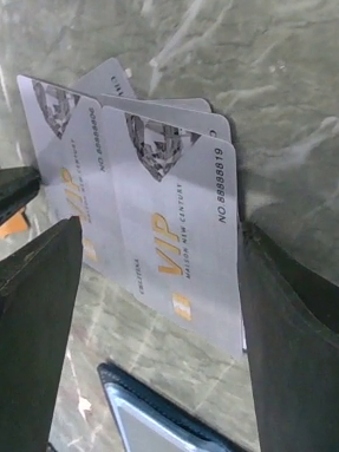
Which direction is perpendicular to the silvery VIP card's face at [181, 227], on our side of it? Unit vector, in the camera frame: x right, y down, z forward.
x=-0.67, y=0.49, z=-0.56
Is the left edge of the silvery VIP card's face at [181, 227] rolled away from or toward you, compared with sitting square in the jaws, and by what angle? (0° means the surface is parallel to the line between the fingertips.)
away from me by 41 degrees
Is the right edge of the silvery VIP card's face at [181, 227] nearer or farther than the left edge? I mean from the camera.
nearer
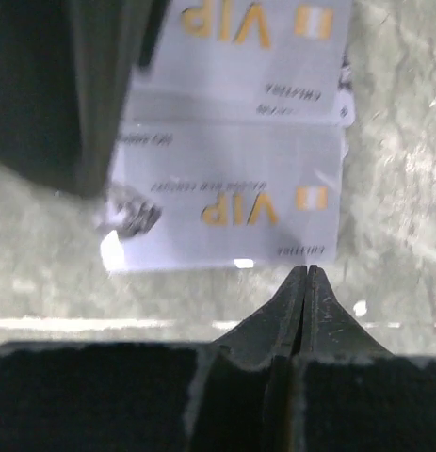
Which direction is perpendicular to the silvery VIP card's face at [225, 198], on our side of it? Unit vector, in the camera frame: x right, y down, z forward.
x=-0.07, y=0.42, z=-0.90
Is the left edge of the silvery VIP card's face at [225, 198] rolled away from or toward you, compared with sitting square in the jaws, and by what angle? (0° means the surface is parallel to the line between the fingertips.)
toward me by 10 degrees
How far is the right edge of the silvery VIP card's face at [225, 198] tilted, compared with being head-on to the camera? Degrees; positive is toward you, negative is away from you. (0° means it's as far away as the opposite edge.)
4
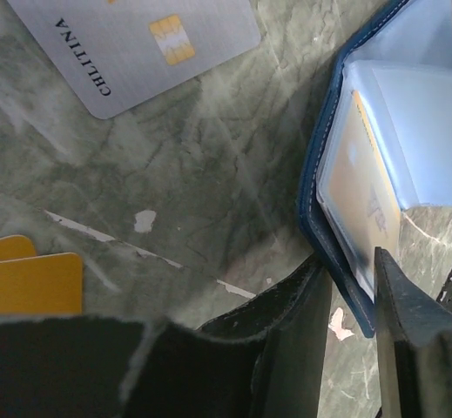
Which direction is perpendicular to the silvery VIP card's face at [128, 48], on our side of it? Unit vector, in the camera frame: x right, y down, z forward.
x=0.50, y=0.32, z=-0.80
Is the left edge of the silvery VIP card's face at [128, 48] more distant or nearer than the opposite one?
nearer
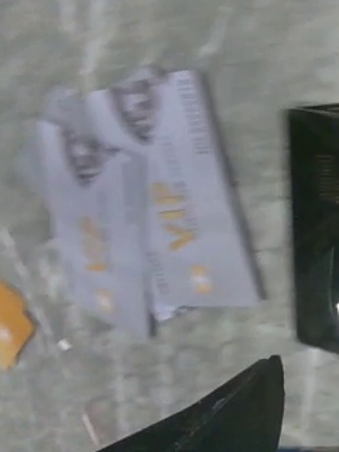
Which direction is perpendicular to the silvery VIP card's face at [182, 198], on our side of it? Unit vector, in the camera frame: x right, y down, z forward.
x=-0.67, y=0.33, z=-0.67
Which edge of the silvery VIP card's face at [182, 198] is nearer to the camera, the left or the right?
the right edge
